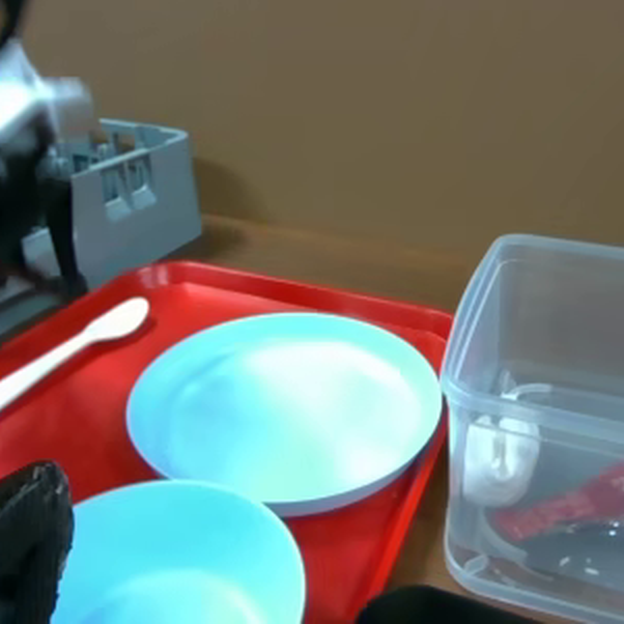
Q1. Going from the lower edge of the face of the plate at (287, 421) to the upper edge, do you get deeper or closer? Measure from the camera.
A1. Deeper

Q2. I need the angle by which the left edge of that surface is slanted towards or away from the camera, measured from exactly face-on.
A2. 5° away from the camera

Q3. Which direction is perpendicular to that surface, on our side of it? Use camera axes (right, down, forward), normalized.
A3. (-0.03, -0.86, -0.51)

